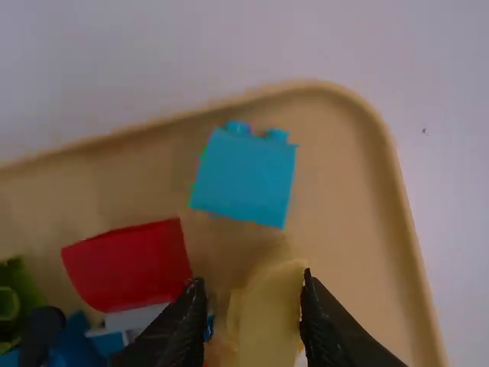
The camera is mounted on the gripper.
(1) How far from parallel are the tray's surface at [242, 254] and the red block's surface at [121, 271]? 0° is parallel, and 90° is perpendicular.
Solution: 6 degrees.
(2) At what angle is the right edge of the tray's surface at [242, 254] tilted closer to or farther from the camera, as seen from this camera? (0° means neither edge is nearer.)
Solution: 3 degrees closer to the camera.
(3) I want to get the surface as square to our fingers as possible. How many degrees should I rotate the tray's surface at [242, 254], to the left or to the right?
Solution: Turn it 1 degree to the right.
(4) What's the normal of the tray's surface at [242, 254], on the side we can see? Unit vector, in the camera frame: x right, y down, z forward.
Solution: (-0.04, 0.03, -1.00)
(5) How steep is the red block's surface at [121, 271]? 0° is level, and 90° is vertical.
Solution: 7 degrees.
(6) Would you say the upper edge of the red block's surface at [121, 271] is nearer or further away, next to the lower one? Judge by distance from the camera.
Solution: Nearer.
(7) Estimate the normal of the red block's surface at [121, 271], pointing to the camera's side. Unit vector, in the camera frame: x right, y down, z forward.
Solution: (-0.02, 0.12, -0.99)
